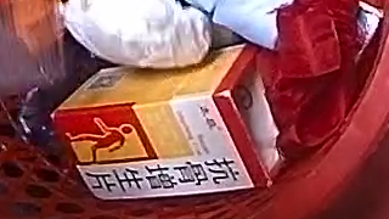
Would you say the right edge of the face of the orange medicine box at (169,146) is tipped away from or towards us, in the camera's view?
Towards.
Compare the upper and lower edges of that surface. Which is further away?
Lower.
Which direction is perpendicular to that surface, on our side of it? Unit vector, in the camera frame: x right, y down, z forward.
(-0.34, 0.50, -0.79)
